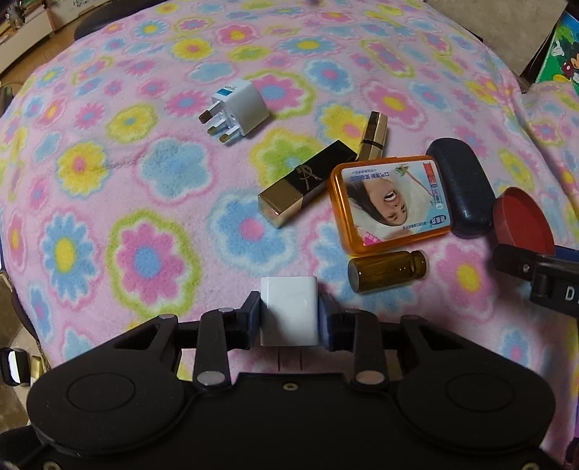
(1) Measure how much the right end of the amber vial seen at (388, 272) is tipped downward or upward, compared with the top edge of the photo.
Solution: Up by 11 degrees
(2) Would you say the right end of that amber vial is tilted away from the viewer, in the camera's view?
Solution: Yes
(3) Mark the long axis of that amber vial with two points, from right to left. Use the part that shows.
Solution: (428, 263) and (348, 279)
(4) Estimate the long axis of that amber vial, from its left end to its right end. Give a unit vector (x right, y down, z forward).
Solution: [0.99, -0.13, 0.08]
